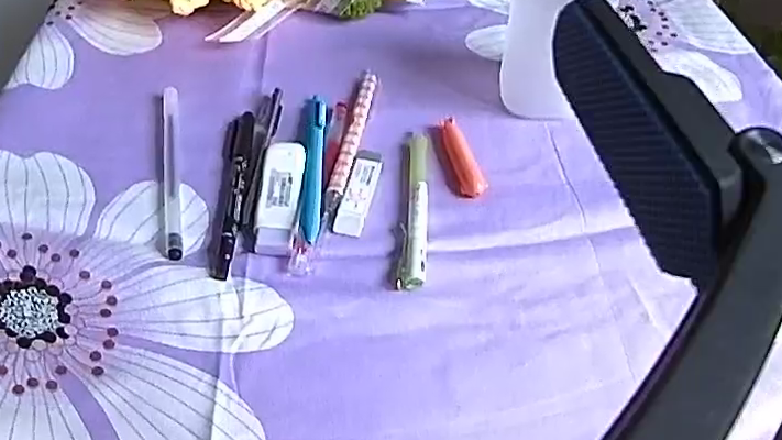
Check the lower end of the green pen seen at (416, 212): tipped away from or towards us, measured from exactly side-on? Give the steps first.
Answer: Ends: lower (411, 289); upper (419, 133)
Axis, upper to lower (right, down, forward): [-0.05, 0.76, -0.65]
Result: towards
